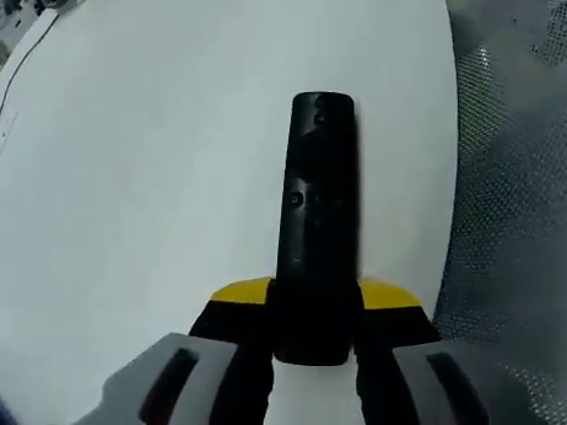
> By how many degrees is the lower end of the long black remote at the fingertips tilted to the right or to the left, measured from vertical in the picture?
1 deg left
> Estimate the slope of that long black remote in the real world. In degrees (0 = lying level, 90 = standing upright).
0 deg
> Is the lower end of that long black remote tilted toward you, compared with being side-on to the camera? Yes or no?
yes
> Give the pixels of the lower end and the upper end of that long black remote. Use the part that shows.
314,364 and 321,92
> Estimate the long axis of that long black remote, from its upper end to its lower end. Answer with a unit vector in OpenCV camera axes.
x=-0.07, y=0.98, z=-0.19
